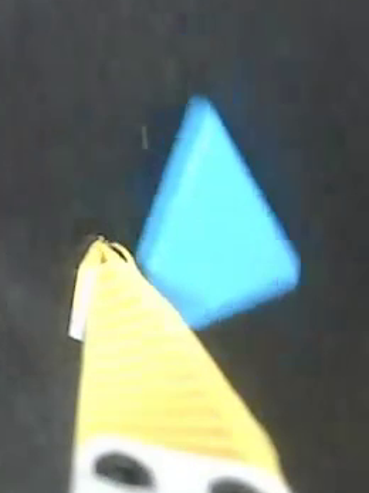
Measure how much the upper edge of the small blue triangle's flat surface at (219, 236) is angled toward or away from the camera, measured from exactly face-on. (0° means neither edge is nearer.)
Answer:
25° toward.
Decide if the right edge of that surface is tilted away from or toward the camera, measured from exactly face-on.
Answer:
Away.
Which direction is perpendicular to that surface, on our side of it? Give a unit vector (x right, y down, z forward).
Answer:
x=0.29, y=0.42, z=-0.86
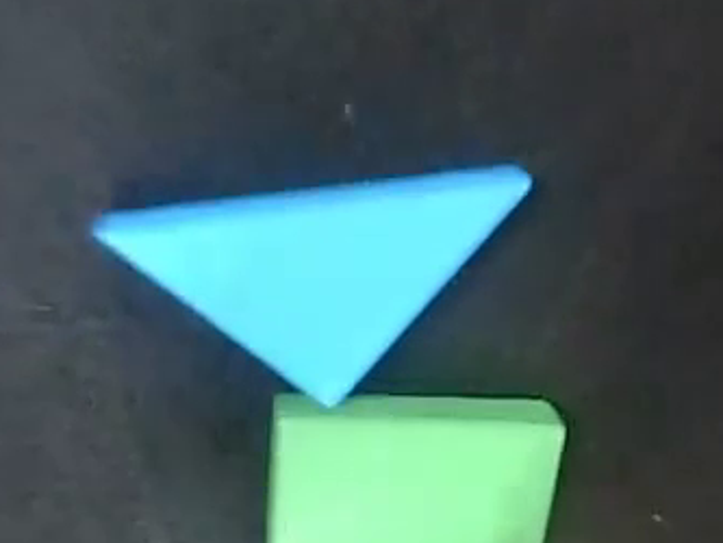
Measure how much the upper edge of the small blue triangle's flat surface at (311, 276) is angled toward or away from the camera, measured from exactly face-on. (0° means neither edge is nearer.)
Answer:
20° toward.
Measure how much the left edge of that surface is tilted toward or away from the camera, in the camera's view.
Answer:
1° toward.
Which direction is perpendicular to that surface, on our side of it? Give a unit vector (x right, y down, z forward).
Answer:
x=0.07, y=0.34, z=-0.94
